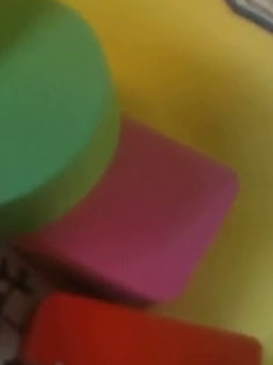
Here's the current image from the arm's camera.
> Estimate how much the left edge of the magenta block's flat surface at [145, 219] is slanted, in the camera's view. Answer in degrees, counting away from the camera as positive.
-15
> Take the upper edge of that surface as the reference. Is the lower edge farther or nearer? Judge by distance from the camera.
Nearer
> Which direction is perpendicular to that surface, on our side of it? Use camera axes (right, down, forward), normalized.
[0.25, -0.17, -0.95]
